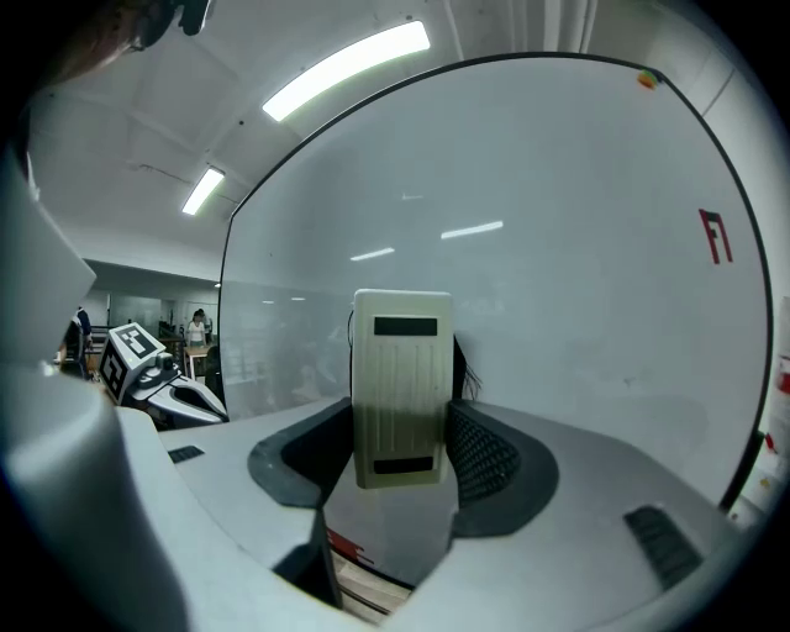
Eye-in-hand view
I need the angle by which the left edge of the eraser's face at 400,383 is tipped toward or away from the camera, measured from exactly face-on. toward the camera by 5°
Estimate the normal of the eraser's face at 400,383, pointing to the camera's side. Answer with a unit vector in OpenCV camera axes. [0.06, -0.09, -0.99]
